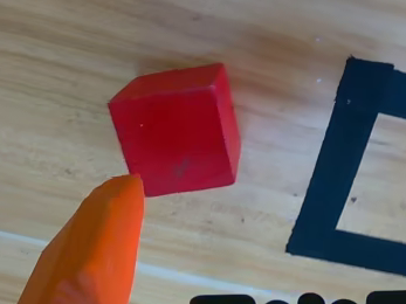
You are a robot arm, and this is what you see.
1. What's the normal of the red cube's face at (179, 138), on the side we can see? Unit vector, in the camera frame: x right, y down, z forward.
x=-0.12, y=0.41, z=-0.91
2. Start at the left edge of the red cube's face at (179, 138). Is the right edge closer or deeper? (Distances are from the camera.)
closer
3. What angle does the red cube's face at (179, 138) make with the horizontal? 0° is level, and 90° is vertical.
2 degrees
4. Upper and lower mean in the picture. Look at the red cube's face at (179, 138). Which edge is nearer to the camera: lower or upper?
upper
